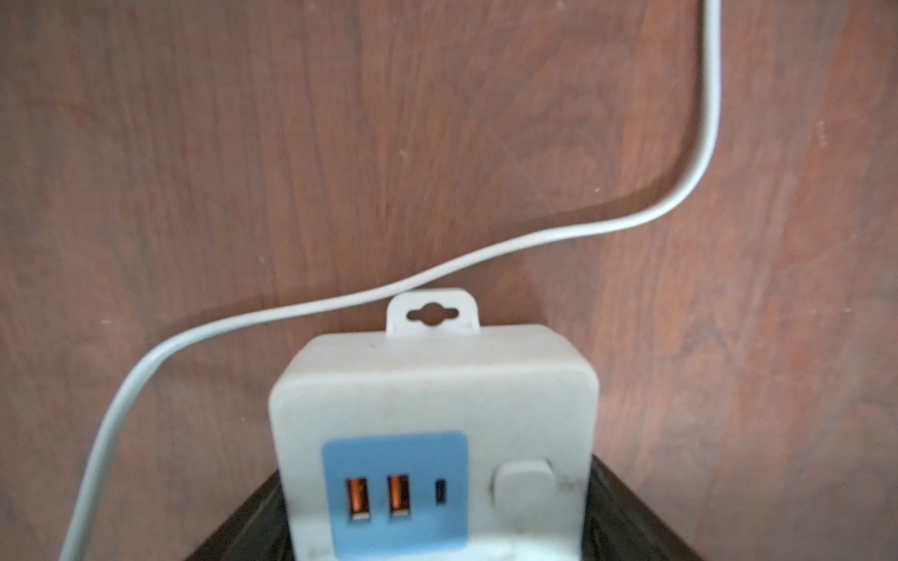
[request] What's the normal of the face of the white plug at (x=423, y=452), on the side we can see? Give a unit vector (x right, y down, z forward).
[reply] (0.08, 0.13, -0.99)
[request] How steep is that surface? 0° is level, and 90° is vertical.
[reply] 7°.
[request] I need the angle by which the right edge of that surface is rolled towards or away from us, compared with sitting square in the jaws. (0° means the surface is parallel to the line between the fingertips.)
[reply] 4° away from us.
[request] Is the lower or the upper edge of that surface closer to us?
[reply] The upper edge.
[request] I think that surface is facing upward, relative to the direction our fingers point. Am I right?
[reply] Yes.
